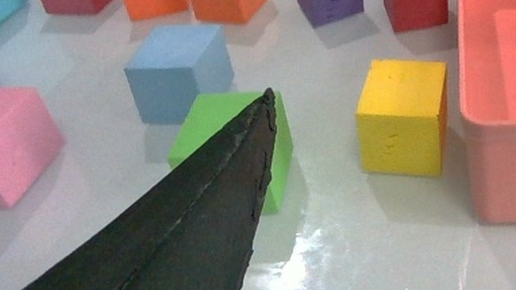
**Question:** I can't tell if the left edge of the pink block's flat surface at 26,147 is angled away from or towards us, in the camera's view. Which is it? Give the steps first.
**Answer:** Normal (right, down, forward): x=0.95, y=0.03, z=-0.30
Result: towards us

